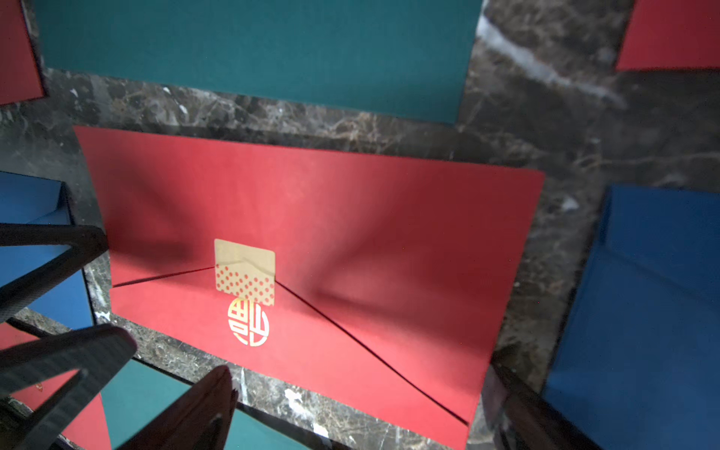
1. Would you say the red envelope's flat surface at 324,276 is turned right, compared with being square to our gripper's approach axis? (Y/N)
N
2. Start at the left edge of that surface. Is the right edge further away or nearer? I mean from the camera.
nearer
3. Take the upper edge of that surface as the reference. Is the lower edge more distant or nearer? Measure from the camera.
more distant
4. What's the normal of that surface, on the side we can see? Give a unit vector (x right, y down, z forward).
[-0.32, 0.22, -0.92]
